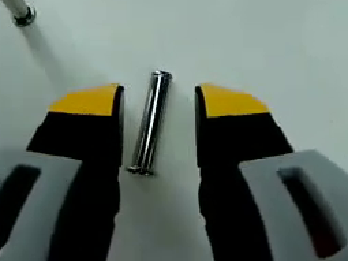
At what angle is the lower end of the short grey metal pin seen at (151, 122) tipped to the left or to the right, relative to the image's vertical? 12 degrees to the left.
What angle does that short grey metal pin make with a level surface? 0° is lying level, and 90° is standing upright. 1 degree.
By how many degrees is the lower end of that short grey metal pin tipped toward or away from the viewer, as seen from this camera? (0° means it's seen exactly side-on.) 6 degrees toward the viewer.
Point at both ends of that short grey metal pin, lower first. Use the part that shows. (140, 174) and (162, 70)
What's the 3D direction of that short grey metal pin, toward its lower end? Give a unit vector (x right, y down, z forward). x=-0.17, y=0.98, z=-0.08
